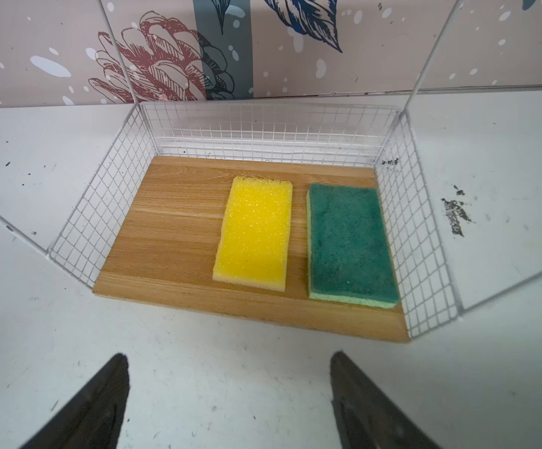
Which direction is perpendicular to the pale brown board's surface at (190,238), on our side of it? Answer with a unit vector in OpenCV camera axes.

x=0.07, y=-0.56, z=-0.82

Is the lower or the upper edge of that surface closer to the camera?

The lower edge.

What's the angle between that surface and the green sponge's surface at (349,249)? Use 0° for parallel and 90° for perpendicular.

2°.

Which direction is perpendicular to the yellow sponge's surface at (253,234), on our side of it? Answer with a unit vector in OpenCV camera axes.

x=0.09, y=-0.57, z=-0.82

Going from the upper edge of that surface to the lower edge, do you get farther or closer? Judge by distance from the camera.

Closer.

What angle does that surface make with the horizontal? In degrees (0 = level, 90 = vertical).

2°.

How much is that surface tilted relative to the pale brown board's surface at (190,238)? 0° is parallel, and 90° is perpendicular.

1°.

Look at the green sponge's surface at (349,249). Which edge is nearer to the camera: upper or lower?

The lower edge.

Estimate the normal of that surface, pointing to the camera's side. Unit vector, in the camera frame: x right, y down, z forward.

x=0.03, y=-0.58, z=-0.81

